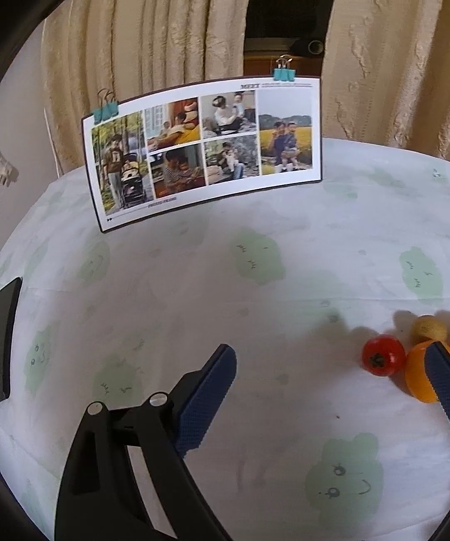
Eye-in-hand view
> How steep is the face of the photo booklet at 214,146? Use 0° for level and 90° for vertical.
72°
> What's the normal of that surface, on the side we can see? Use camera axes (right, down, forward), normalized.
(0.13, 0.46, -0.88)
